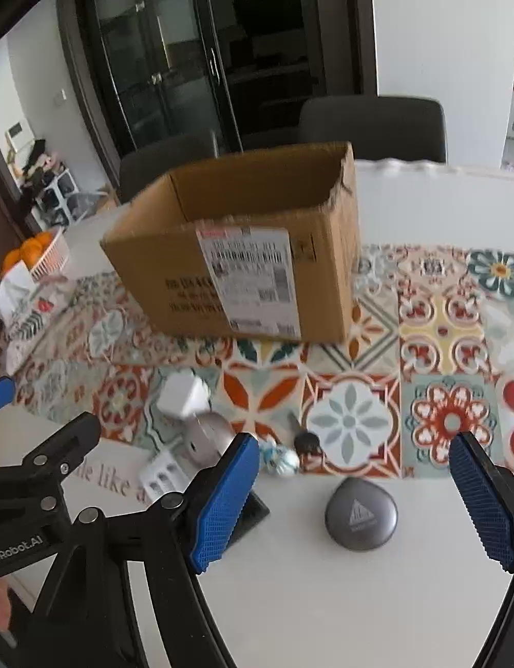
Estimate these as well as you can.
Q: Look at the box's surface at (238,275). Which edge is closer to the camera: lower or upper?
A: The upper edge.
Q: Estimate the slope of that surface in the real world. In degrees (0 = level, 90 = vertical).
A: 90 degrees.
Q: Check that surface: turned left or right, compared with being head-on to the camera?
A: Left.
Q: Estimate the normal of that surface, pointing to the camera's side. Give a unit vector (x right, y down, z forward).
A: (-0.28, 0.80, -0.53)
